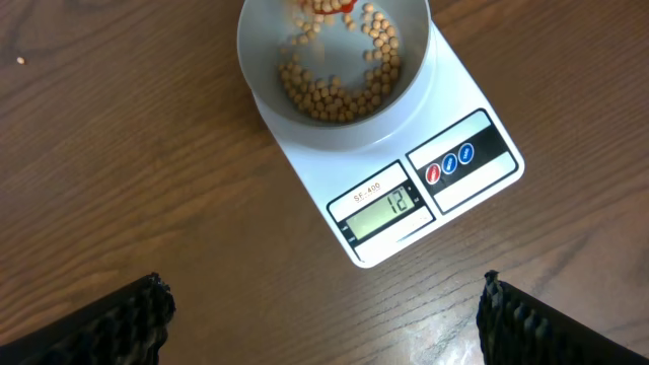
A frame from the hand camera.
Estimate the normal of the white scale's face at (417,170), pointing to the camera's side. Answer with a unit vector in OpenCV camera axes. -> [-0.10, 0.04, -0.99]
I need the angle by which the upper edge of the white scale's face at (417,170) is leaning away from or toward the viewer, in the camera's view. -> 1° toward the viewer.
